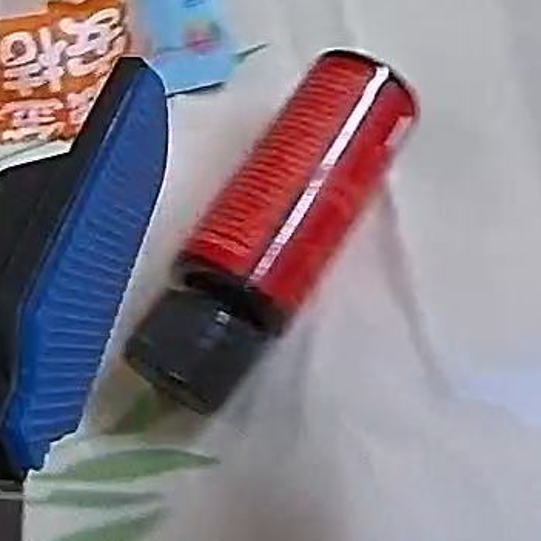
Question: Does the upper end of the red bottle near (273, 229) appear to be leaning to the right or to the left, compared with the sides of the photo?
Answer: Right.

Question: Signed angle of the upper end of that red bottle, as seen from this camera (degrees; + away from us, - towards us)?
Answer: 18

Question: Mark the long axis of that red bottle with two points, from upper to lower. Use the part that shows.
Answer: (377, 60) and (168, 395)

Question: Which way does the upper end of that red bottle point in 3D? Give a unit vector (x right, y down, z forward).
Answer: [0.50, -0.83, 0.25]

